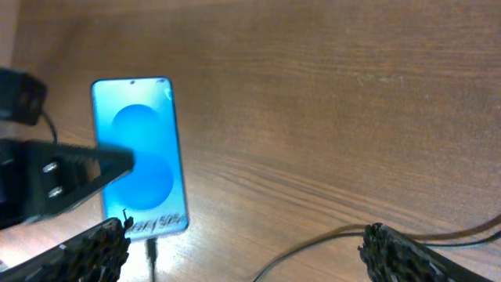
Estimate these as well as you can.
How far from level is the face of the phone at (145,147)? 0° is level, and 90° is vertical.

40°

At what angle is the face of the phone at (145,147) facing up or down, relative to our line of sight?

up by 3°

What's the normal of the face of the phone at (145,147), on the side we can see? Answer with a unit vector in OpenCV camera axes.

[0.23, -0.08, -0.97]

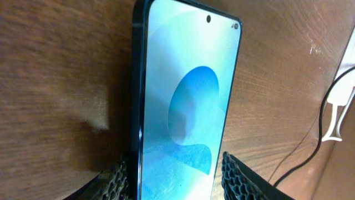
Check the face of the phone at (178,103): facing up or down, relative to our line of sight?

down

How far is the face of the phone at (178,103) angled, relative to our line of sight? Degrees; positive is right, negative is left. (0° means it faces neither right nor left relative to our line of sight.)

42

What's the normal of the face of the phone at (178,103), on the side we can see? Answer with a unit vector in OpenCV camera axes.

[0.64, 0.27, -0.72]

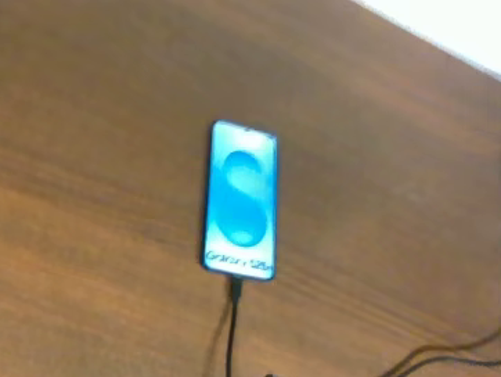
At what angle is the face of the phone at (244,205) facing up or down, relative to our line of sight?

up by 21°

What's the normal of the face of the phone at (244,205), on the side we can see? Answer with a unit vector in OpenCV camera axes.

[0.54, -0.34, -0.77]

